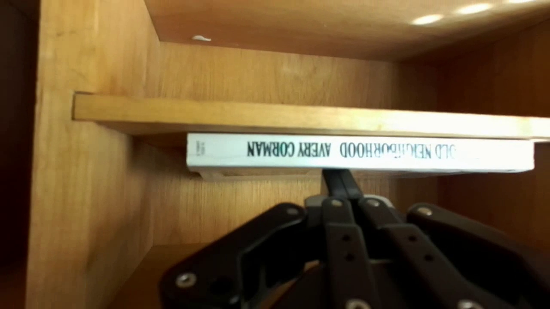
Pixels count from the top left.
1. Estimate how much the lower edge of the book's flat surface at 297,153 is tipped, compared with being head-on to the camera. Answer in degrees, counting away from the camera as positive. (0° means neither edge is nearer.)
3
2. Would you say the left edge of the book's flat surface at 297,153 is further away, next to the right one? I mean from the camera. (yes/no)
No
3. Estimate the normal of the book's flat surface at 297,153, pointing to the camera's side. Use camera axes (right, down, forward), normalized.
(0.14, 0.05, -0.99)
